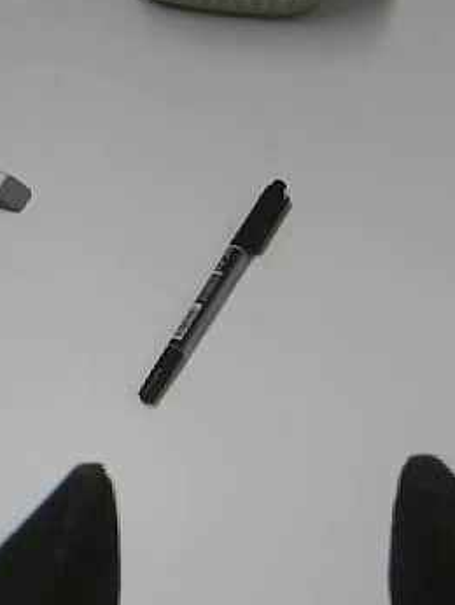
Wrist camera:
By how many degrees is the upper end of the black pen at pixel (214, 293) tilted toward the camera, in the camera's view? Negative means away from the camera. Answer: -28
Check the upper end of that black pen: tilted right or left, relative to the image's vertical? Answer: Right.
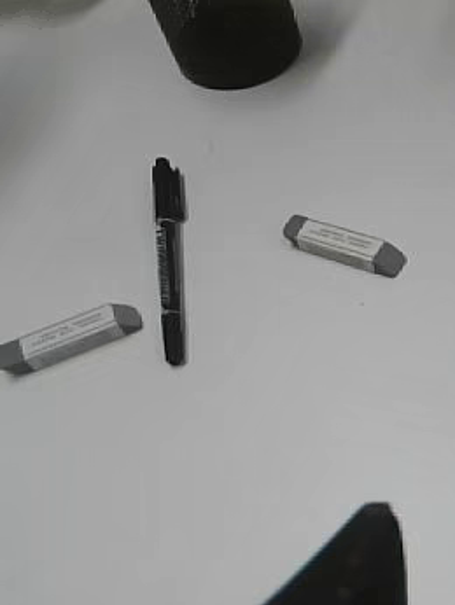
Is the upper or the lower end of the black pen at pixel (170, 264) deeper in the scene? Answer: Upper.
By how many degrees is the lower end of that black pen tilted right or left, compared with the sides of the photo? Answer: Right by 3 deg.
